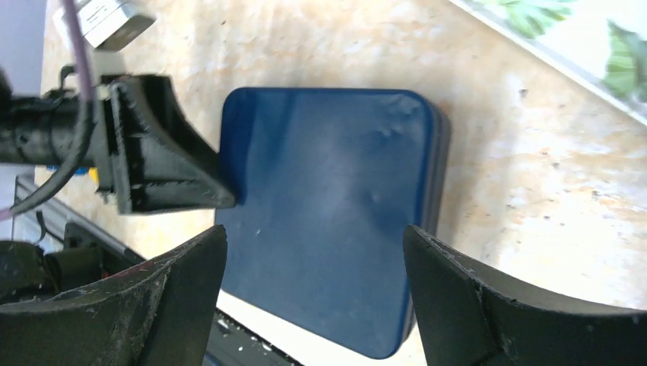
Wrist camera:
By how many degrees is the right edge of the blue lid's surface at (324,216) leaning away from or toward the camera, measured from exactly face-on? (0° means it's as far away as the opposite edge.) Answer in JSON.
{"direction": "toward", "degrees": 29}

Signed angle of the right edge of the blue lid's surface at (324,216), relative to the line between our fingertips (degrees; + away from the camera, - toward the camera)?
-30

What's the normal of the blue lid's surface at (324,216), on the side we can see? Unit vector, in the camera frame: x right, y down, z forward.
x=-0.49, y=0.05, z=-0.87

